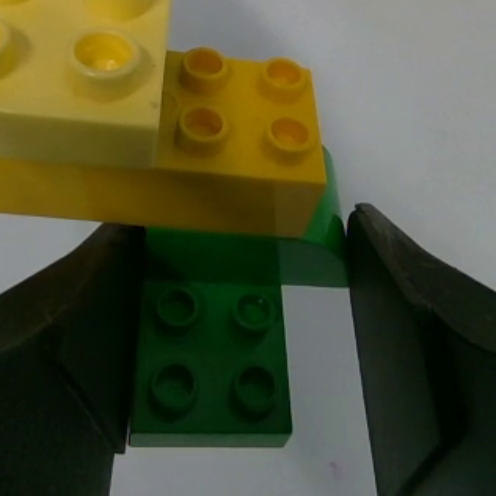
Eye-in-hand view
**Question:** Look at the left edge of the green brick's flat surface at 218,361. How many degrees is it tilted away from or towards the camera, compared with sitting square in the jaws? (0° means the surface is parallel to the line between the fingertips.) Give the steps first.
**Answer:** Normal (right, down, forward): (0.14, -0.44, -0.89)
Line between the fingertips: (1.00, -0.01, -0.01)
Result: 9 degrees towards

